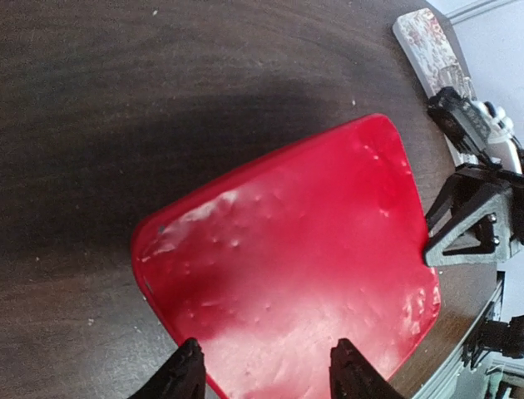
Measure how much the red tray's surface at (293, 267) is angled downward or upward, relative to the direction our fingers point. up by 26 deg
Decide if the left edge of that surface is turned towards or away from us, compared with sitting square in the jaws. towards
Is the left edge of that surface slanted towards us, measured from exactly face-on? yes
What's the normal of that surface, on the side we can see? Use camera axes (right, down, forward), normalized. (0.45, -0.06, -0.89)
